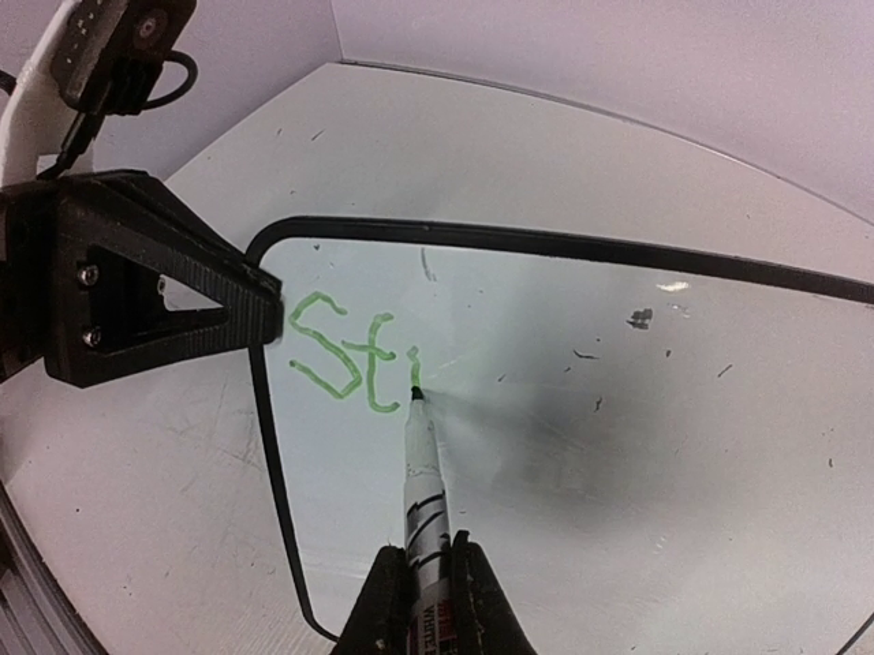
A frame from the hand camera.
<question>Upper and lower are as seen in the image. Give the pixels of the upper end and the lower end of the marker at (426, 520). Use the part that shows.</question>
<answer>(416, 386) and (436, 654)</answer>
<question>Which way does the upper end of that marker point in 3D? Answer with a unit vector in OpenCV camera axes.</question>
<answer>(-0.08, -0.38, 0.92)</answer>
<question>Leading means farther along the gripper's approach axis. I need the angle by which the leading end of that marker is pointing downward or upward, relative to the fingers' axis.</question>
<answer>4 degrees downward</answer>
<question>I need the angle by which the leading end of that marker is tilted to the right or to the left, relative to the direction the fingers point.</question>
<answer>3 degrees to the left</answer>
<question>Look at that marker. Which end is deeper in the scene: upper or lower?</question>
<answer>The upper end</answer>
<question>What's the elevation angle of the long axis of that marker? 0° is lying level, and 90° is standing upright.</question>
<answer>32 degrees</answer>
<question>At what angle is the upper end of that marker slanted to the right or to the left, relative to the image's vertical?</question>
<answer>4 degrees to the left</answer>
